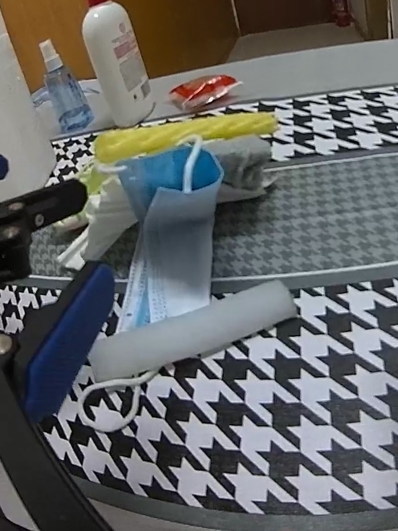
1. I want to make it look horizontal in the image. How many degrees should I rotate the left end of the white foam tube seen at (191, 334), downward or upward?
turn it upward by 19°
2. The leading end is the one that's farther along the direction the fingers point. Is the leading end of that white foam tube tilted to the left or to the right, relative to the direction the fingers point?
to the right
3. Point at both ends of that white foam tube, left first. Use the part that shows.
(90, 365) and (291, 295)
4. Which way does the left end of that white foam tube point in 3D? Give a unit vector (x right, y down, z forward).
[-0.93, 0.36, 0.05]
